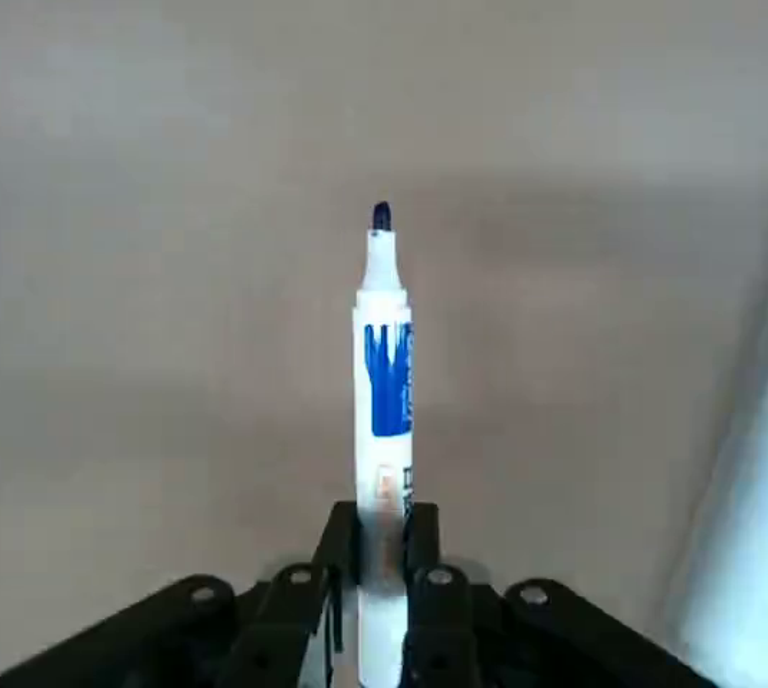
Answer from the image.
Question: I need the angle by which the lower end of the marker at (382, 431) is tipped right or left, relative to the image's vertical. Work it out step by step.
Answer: Ends: lower (384, 687); upper (381, 202)
Result: 0 degrees.

